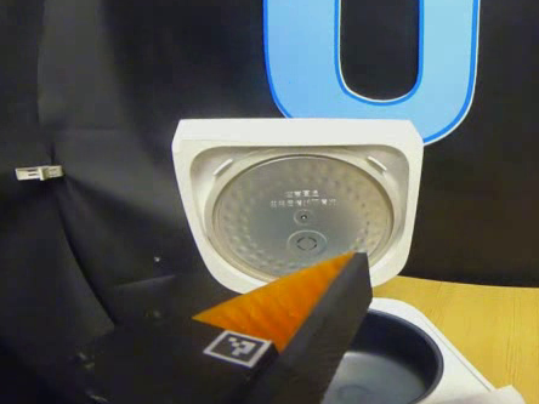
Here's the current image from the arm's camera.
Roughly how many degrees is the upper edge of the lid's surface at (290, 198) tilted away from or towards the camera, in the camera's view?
37 degrees towards
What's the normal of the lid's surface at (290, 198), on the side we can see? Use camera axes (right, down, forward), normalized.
(0.06, 0.60, -0.80)
